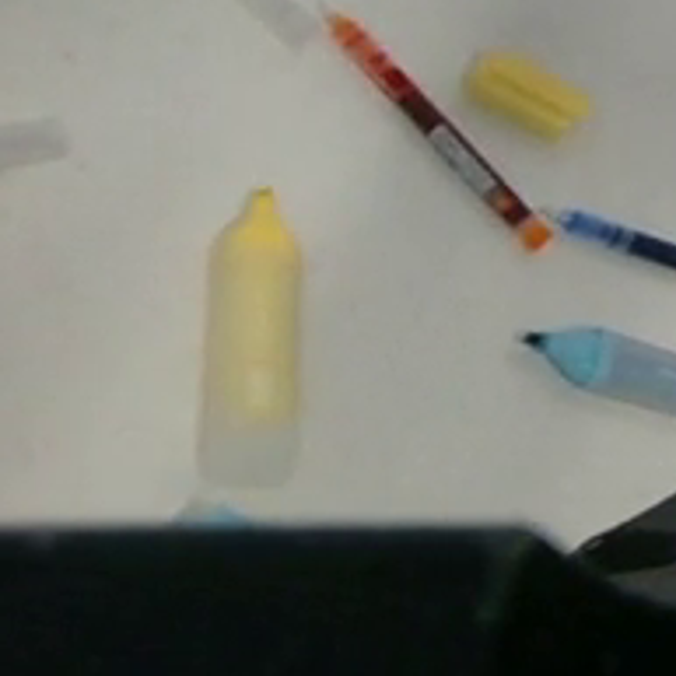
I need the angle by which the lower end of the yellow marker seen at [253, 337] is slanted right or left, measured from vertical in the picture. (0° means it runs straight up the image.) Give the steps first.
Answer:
Ends: lower [249, 487]; upper [257, 190]
Result: Left by 1 deg
